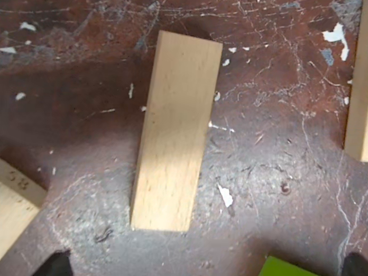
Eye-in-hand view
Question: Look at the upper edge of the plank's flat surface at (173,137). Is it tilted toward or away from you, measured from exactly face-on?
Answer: toward me

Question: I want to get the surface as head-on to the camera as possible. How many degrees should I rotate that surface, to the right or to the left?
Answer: turn it 8 deg to the left

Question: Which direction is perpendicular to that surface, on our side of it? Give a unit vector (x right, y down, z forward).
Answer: (0.17, 0.31, -0.94)

